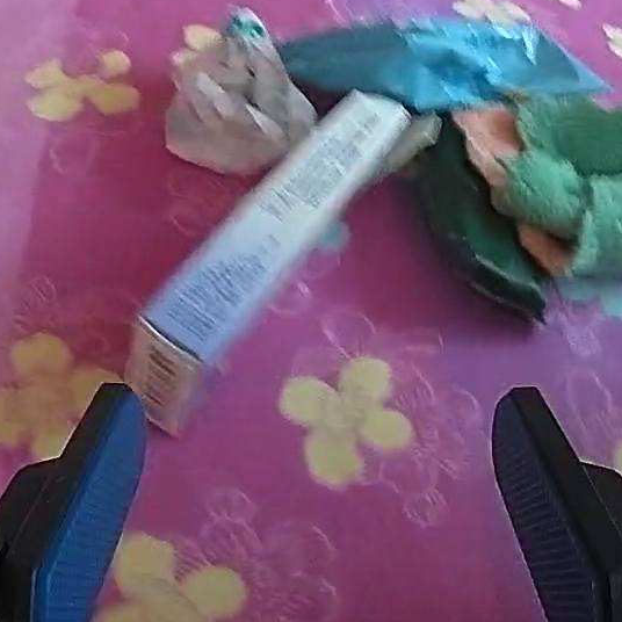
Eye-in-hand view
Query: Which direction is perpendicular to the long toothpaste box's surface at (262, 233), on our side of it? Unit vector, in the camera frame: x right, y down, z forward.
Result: (0.25, -0.53, -0.81)
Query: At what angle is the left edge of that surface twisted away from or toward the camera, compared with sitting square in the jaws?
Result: toward by 14°
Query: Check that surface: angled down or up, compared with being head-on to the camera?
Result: up
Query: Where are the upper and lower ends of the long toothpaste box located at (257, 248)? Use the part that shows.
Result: (385, 92) and (130, 405)
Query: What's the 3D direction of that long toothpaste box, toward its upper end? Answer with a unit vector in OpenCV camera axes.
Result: (0.47, -0.68, 0.56)
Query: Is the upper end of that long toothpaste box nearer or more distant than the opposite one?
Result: more distant
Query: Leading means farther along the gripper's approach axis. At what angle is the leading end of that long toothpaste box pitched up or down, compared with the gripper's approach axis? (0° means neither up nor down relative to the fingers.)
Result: up by 29°
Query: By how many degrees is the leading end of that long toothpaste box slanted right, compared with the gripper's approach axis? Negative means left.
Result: 31
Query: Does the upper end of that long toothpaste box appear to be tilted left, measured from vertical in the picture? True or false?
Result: false
